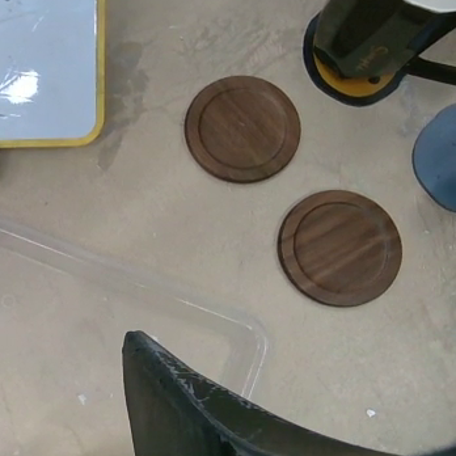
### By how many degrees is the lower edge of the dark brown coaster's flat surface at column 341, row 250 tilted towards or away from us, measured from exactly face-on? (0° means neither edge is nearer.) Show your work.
Normal (right, down, forward): [0.25, -0.19, -0.95]
Result: Towards by 9 degrees.

